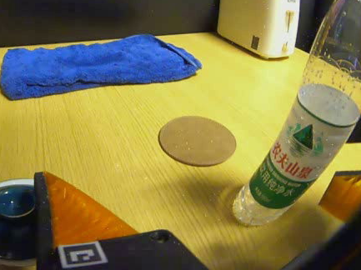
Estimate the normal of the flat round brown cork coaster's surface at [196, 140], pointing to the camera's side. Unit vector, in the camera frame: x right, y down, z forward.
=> x=0.20, y=-0.75, z=-0.63
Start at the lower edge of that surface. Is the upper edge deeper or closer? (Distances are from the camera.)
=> deeper
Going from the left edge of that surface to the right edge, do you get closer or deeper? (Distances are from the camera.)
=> deeper
